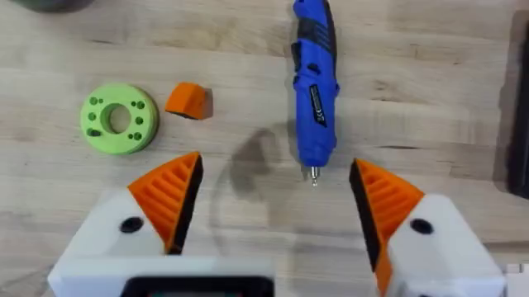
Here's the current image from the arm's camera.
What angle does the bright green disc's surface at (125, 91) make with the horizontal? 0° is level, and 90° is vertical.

0°

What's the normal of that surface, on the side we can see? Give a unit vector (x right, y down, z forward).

(-0.01, 0.01, -1.00)

